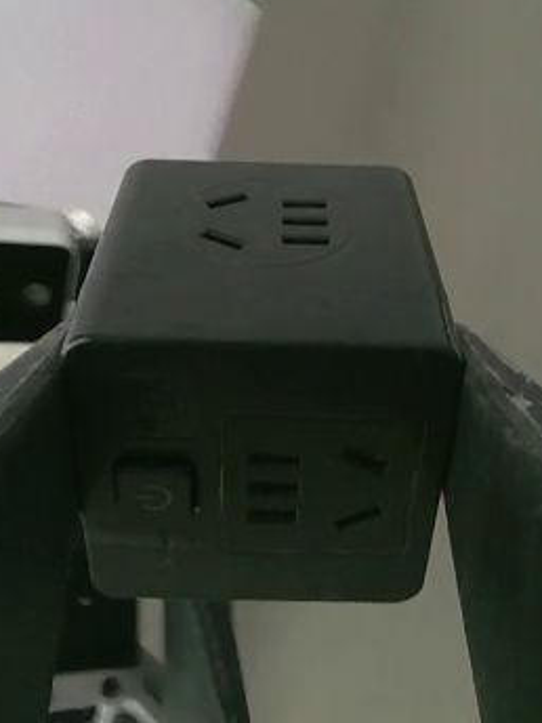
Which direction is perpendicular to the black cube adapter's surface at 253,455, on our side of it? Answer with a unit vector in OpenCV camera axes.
(-0.01, 0.57, -0.82)
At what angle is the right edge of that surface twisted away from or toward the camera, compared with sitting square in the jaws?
0 degrees
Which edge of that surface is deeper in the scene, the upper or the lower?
the lower edge
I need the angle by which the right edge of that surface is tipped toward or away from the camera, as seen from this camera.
2 degrees toward the camera
